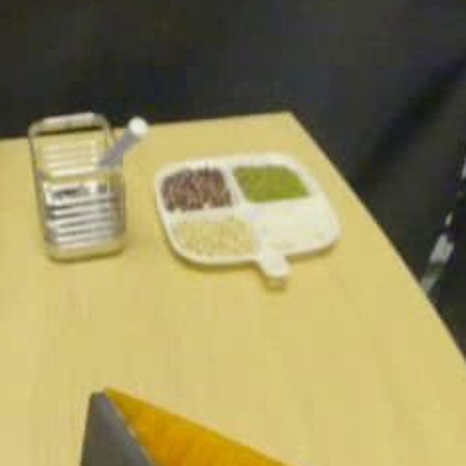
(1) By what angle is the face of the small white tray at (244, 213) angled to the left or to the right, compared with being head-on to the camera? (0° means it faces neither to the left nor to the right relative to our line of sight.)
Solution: to the right by 7 degrees
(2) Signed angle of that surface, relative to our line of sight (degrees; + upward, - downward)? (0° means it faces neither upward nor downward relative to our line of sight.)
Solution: 54
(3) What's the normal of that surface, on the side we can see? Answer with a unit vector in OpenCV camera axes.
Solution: (0.07, -0.79, -0.61)
